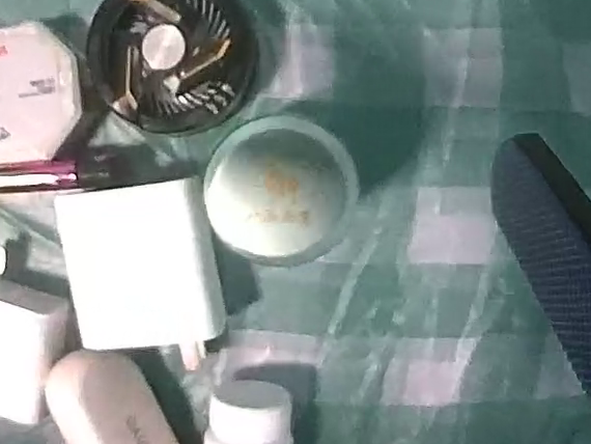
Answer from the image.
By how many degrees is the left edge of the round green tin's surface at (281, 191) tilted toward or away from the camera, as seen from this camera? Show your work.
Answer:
Normal (right, down, forward): [0.00, 0.18, -0.98]
Result: Away from the camera by 1 degree
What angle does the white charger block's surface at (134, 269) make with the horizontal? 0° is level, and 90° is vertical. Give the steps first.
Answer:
Normal (right, down, forward): [-0.03, 0.16, -0.99]
Up: [-0.02, 0.15, -0.99]
Result: 1 degree
